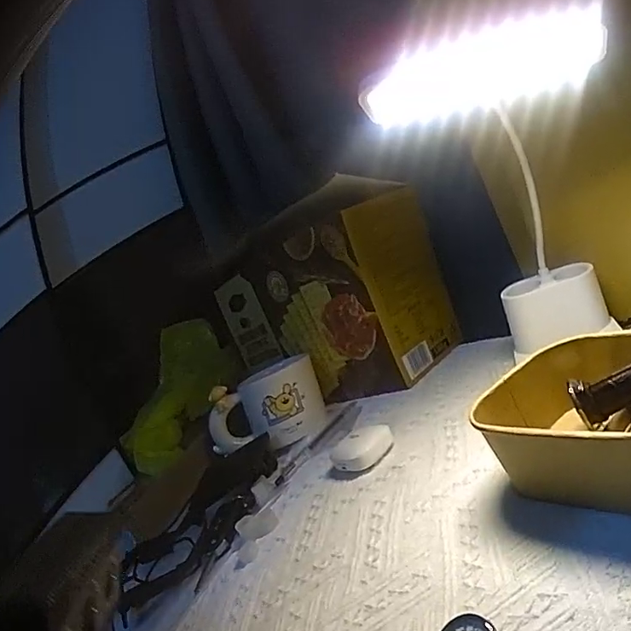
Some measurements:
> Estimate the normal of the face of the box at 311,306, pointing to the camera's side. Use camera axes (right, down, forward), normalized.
x=-0.67, y=0.41, z=-0.62
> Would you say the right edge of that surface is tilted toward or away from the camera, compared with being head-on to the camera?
toward the camera
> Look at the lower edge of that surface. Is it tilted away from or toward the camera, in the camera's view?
away from the camera
